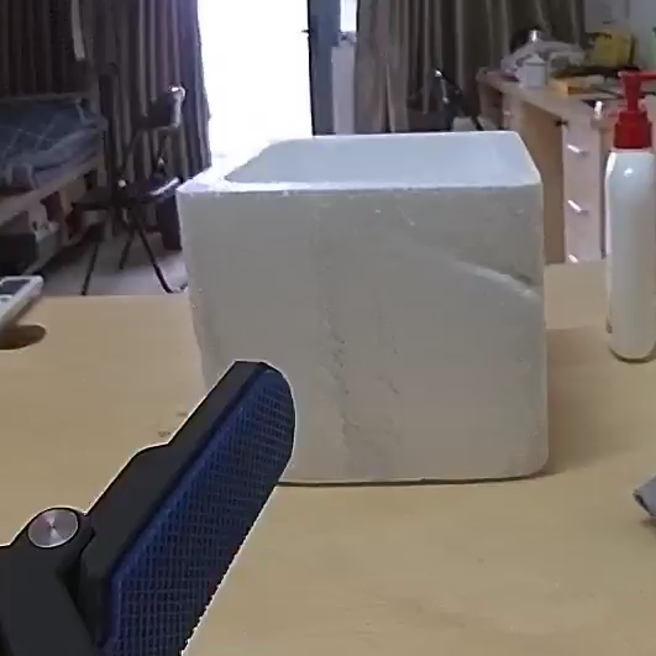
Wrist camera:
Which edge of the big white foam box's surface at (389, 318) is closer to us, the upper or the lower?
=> Upper
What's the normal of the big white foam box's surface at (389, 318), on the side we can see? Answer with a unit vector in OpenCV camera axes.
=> x=-0.15, y=0.39, z=-0.91
